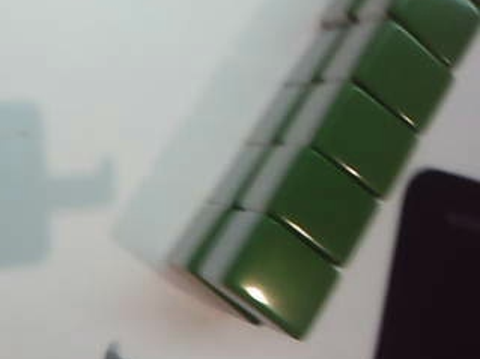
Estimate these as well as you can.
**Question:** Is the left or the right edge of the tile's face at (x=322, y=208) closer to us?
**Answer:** The left edge.

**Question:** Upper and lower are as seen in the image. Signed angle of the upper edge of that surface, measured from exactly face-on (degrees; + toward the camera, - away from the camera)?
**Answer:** 7

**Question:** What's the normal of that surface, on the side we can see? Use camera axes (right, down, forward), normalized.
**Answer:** [0.57, 0.06, -0.82]

